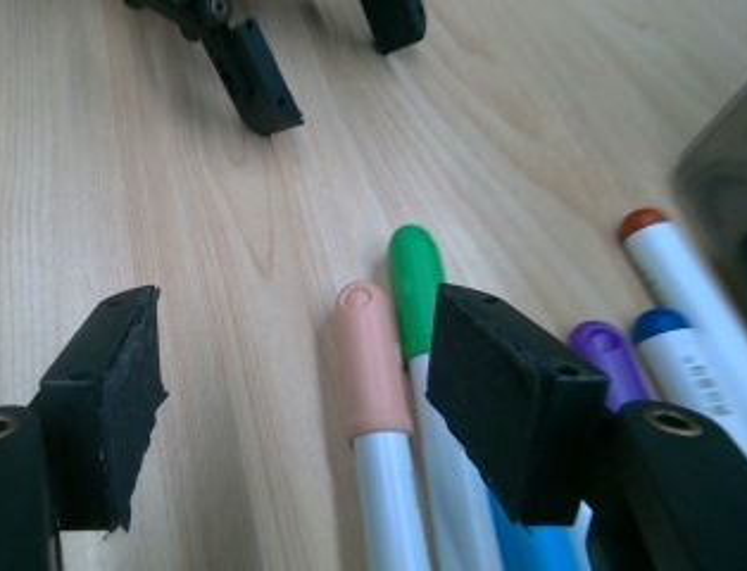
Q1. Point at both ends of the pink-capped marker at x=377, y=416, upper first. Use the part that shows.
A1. x=360, y=281 and x=397, y=570

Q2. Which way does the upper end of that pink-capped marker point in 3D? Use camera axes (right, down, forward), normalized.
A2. (-0.12, -0.88, 0.46)

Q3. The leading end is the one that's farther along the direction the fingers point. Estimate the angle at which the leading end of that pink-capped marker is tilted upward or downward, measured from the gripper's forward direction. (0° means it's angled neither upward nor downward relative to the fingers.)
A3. up by 43°

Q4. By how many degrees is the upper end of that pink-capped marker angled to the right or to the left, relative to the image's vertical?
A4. left by 7°

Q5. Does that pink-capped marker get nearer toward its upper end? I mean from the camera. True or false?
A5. false

